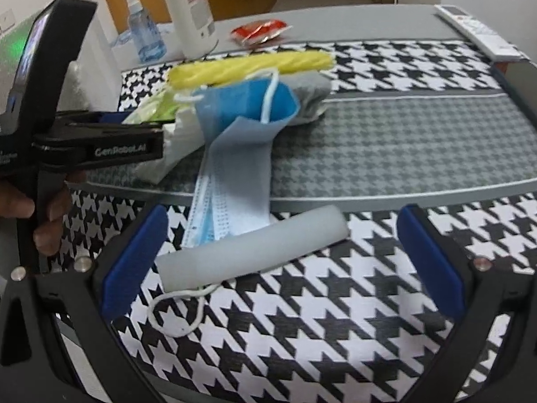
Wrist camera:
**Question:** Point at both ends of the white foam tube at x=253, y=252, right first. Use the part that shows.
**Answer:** x=344, y=217 and x=159, y=277

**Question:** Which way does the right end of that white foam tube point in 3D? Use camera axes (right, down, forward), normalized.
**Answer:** x=0.94, y=-0.34, z=0.01

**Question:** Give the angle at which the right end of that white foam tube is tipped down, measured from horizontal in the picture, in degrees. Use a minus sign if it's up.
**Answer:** -18

